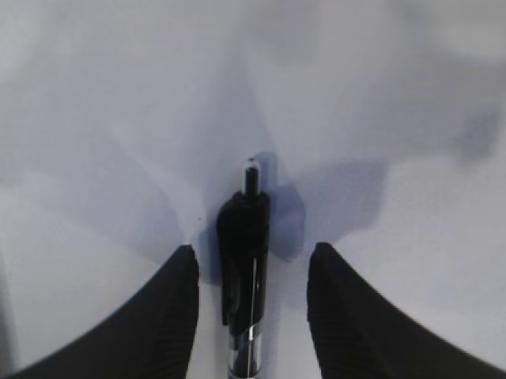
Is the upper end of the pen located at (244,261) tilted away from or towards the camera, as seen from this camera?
towards the camera

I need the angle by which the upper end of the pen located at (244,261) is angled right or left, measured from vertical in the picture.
2 degrees right

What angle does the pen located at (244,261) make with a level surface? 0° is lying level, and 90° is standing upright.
2 degrees

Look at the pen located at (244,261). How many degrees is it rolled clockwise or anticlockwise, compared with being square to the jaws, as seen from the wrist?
2 degrees clockwise

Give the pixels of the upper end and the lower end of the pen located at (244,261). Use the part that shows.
(248,158) and (239,378)

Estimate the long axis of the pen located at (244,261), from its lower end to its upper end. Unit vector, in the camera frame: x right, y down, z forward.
[0.04, -0.93, -0.36]

